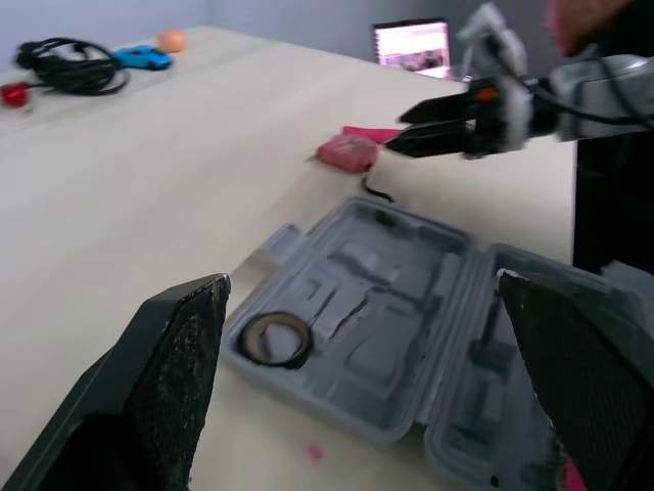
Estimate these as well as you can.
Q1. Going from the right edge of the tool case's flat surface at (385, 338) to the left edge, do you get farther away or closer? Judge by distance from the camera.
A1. closer

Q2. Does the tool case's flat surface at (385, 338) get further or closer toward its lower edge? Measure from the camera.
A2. closer

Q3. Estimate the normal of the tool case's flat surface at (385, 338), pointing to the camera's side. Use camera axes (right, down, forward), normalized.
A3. (0.10, -0.77, -0.64)

